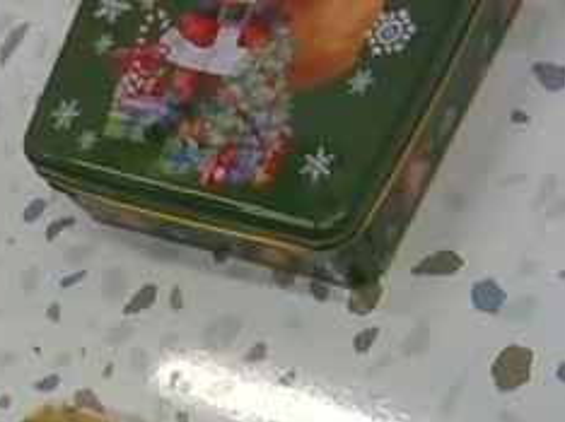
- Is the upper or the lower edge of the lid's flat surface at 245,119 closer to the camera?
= lower
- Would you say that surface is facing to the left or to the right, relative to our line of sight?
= left
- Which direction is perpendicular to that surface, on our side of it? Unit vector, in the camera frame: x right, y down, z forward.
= (-0.29, -0.39, -0.87)
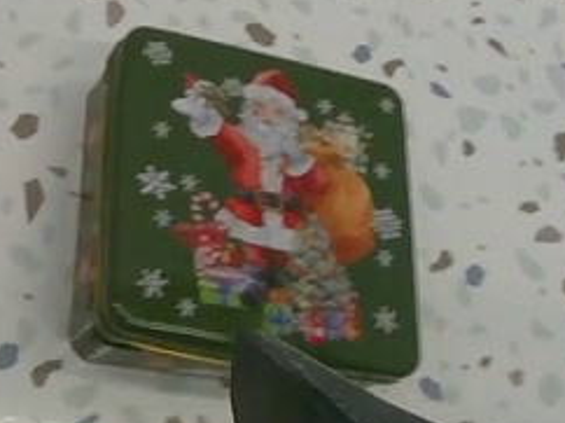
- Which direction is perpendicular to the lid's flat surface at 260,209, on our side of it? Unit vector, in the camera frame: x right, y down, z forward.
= (0.48, -0.35, -0.80)
